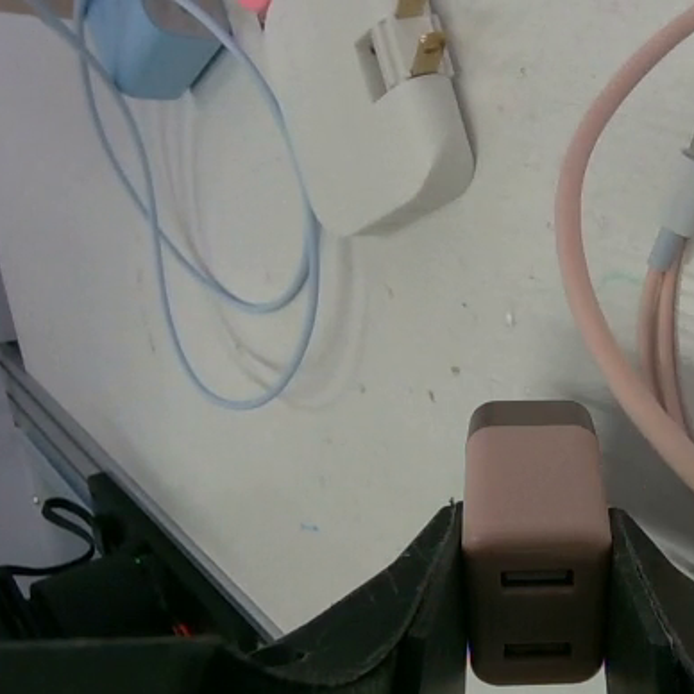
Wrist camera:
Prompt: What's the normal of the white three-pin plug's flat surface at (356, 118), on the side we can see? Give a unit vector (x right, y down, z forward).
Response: x=-0.81, y=0.21, z=-0.55

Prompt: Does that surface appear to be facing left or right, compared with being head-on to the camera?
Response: left

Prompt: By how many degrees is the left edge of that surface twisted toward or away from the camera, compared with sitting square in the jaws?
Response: away from the camera by 39 degrees

